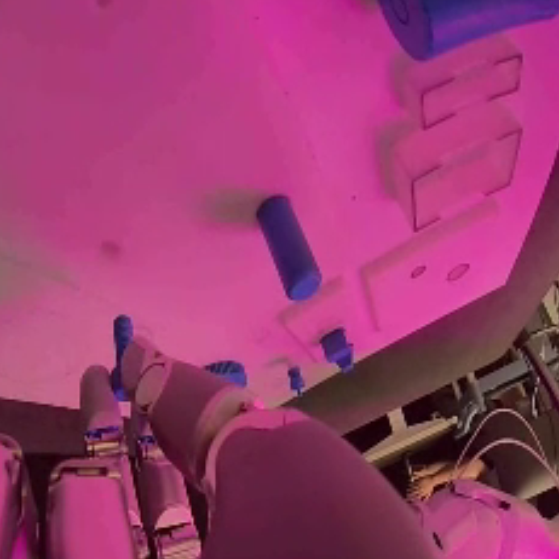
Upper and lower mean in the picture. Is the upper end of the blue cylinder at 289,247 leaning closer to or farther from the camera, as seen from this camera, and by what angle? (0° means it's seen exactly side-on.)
farther from the camera by 40°
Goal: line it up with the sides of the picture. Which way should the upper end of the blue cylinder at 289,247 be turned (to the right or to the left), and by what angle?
turn it to the right by 23°
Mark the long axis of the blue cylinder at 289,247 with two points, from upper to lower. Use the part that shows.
267,198 and 309,296
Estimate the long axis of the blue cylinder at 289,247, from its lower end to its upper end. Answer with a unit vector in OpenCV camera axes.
(-0.34, -0.73, 0.59)
